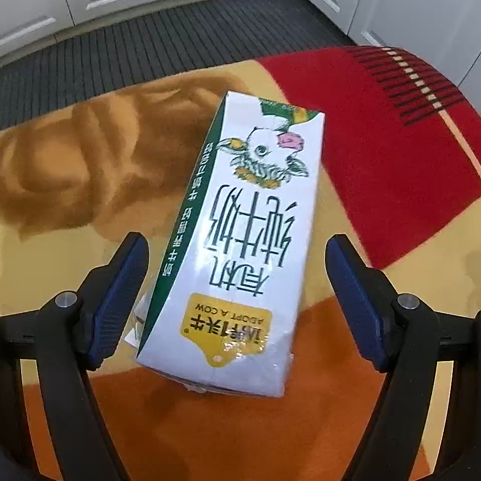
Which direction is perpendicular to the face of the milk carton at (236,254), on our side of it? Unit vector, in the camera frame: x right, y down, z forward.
[0.08, -0.30, -0.95]
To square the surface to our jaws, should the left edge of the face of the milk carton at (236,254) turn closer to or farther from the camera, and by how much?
turn it 3 degrees farther from the camera
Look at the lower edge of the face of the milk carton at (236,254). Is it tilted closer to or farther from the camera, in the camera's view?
closer
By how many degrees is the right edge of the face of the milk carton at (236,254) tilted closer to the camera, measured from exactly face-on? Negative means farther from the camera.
-4
